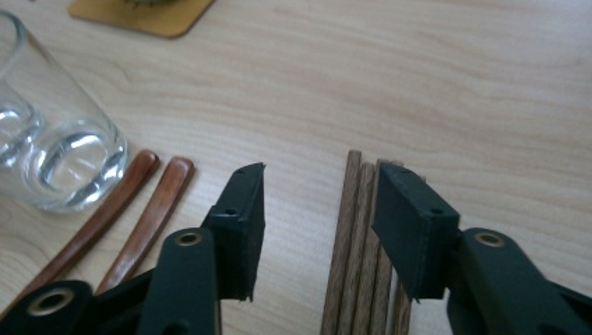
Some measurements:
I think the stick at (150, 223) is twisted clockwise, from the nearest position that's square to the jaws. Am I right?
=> Yes.
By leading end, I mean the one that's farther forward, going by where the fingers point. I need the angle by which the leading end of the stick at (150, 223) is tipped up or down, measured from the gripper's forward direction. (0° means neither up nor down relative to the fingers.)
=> 45 degrees up.
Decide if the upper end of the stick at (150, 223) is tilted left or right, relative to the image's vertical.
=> Right.
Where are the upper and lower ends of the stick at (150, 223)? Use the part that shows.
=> (188, 159) and (107, 297)
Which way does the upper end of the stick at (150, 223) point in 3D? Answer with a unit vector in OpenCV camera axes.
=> (0.34, -0.84, 0.43)
